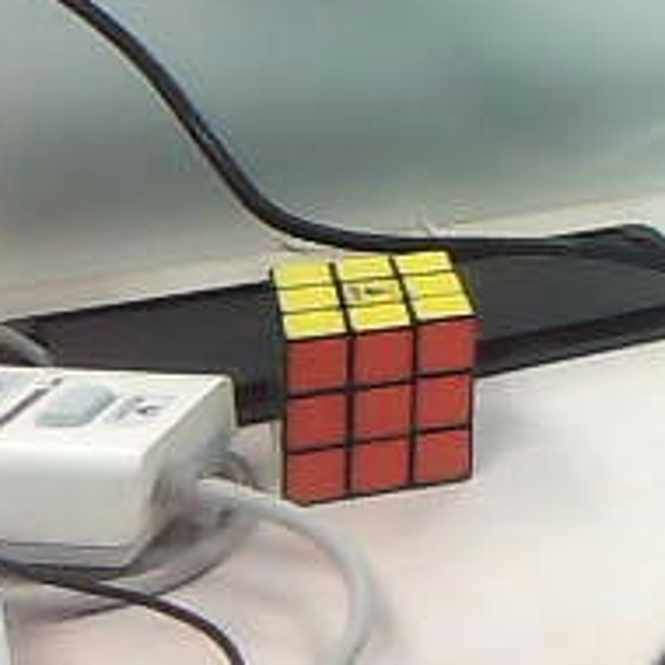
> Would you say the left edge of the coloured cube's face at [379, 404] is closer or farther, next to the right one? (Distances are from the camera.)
closer
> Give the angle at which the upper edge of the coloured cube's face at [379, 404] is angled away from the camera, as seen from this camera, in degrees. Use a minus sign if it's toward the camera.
-27
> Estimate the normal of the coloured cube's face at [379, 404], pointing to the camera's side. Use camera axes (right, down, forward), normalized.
x=0.13, y=0.42, z=-0.90
